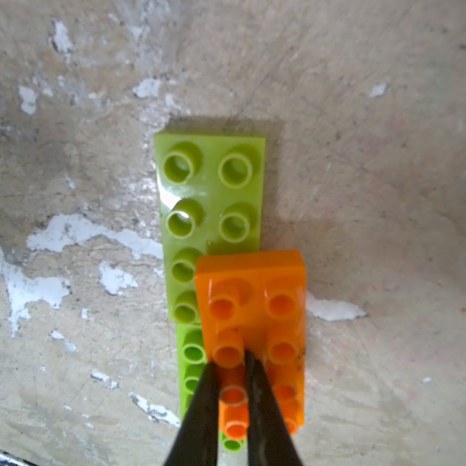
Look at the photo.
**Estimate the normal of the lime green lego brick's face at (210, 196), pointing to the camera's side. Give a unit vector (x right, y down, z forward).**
[-0.06, 0.43, -0.90]

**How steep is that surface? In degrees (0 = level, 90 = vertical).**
3°

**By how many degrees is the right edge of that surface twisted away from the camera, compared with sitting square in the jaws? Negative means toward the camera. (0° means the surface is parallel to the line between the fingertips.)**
-3

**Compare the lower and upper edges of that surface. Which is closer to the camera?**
Upper

